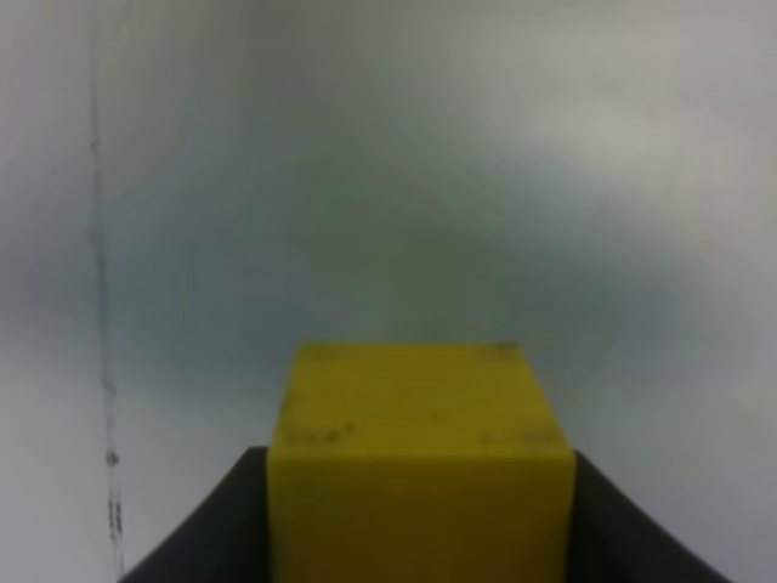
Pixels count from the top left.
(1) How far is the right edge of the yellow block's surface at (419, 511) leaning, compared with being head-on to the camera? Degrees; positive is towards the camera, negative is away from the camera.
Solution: -7
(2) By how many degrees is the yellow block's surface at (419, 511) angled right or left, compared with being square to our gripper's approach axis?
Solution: 4 deg right
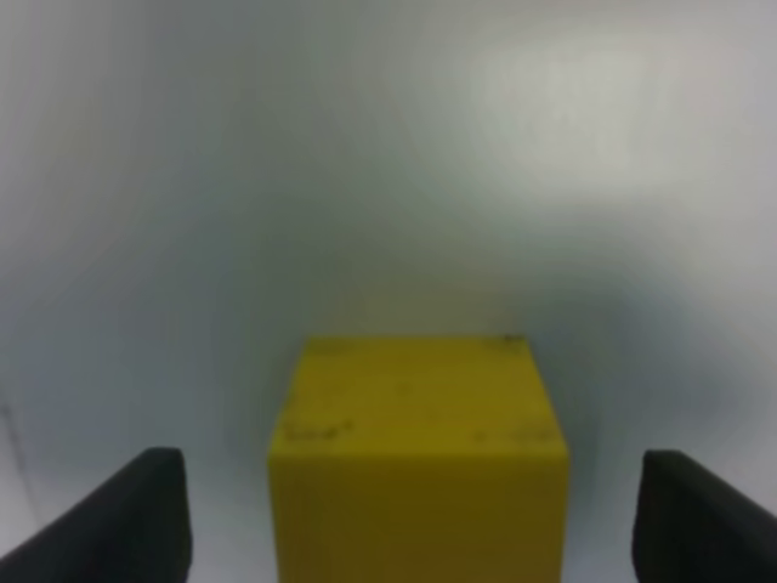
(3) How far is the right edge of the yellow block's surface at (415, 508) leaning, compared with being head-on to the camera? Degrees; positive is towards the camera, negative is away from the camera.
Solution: 0
